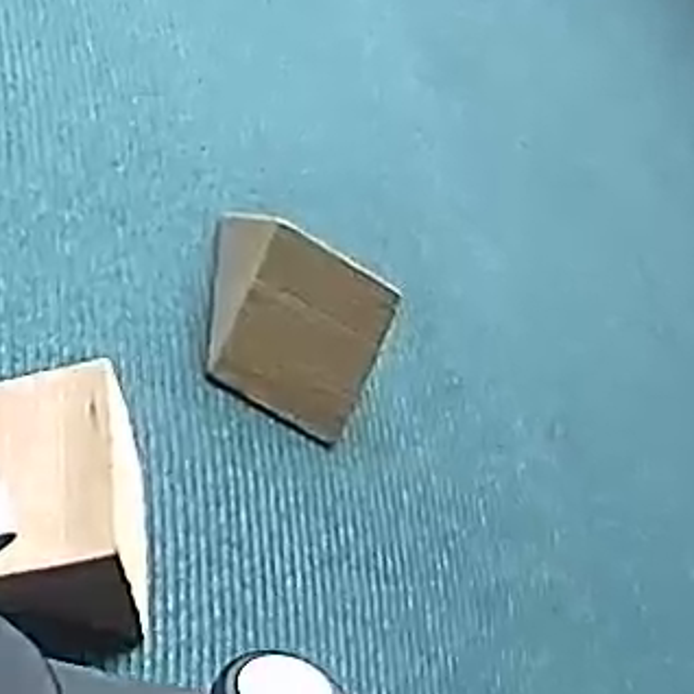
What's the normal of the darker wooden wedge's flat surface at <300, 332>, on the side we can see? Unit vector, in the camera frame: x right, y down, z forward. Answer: (0.48, 0.11, -0.87)
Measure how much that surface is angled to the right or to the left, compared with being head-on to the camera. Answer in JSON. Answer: {"direction": "right", "degrees": 27}
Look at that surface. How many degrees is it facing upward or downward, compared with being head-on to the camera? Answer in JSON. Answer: {"direction": "down", "degrees": 6}
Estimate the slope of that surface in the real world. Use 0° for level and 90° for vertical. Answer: 44°
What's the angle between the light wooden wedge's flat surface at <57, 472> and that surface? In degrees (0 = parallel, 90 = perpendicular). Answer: 48°
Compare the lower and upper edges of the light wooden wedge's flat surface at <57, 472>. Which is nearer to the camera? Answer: lower
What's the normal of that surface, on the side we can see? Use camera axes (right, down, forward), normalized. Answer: (-0.01, -0.53, -0.85)
